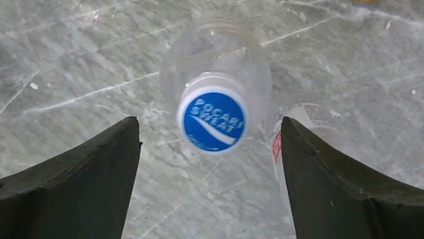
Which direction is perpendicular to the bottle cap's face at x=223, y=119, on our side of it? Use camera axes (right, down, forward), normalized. x=-0.14, y=0.31, z=-0.94
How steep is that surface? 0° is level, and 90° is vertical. 8 degrees
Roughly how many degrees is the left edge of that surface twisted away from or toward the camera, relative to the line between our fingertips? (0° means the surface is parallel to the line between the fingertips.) away by 6 degrees
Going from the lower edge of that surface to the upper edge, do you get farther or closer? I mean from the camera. closer
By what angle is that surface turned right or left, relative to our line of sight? left by 6 degrees
